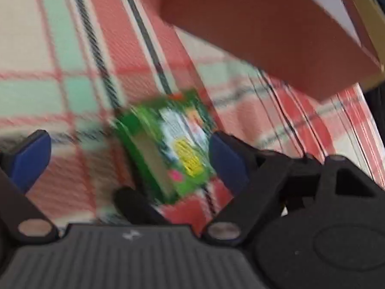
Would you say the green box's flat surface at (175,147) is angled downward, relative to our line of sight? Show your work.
Normal (right, down, forward): (0.63, -0.33, -0.70)
Result: nope

